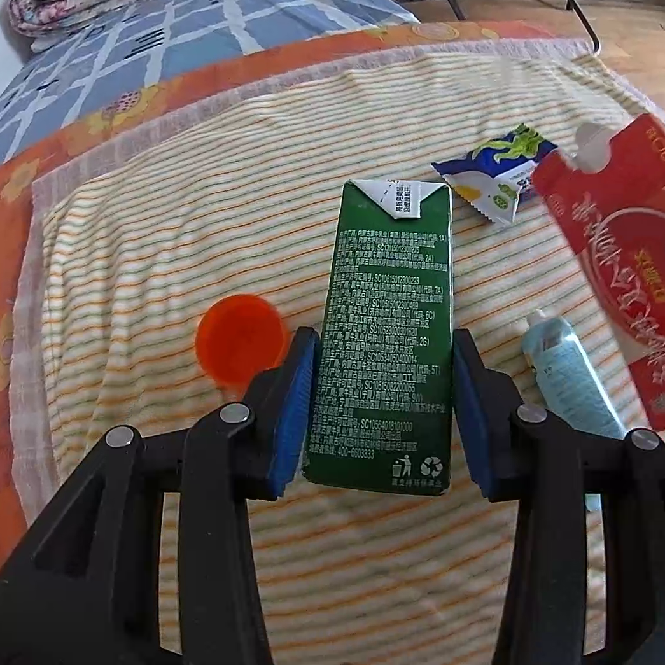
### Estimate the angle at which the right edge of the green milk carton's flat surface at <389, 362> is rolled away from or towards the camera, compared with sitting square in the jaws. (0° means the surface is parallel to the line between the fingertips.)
3° towards the camera

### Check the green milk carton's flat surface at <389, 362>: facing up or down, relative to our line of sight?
Up

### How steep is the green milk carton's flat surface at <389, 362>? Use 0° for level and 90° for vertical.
6°

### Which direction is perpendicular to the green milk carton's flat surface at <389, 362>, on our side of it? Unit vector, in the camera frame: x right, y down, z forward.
(-0.15, -0.30, -0.94)

